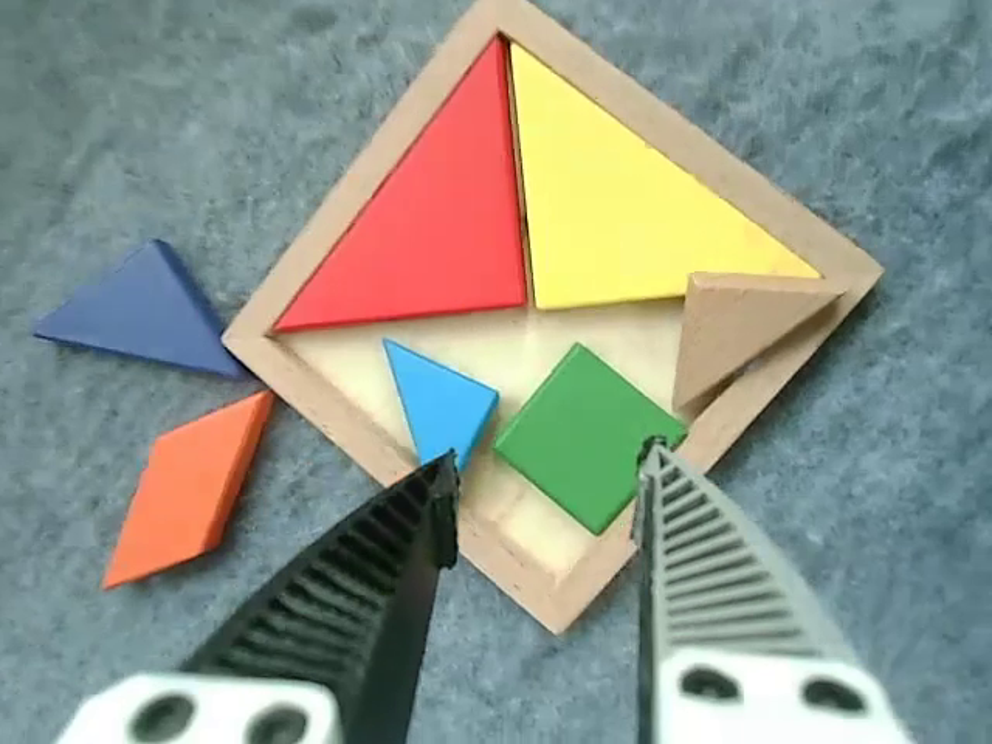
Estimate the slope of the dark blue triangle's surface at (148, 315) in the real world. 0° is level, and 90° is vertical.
2 deg
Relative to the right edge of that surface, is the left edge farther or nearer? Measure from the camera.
Farther
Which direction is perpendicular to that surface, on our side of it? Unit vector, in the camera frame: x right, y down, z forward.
x=-0.14, y=0.00, z=-0.99
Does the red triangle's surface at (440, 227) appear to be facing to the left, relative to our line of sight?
Yes
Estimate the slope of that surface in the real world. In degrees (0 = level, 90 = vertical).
2 deg
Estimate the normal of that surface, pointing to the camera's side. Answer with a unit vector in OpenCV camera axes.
x=-0.18, y=-0.01, z=-0.98
